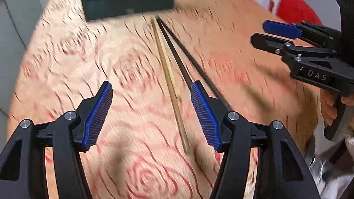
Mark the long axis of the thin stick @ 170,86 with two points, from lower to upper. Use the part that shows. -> 187,153 and 151,19
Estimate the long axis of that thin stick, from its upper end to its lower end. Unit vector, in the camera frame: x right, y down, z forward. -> x=0.24, y=0.85, z=-0.48
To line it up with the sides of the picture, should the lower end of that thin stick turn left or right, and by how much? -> Turn it left by 15 degrees
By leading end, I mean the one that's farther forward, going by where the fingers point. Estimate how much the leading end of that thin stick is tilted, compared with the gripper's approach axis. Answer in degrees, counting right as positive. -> -8
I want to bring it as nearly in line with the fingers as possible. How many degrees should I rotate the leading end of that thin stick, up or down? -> Turn it down by 24 degrees
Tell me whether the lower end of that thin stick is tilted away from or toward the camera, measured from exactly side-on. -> Toward the camera
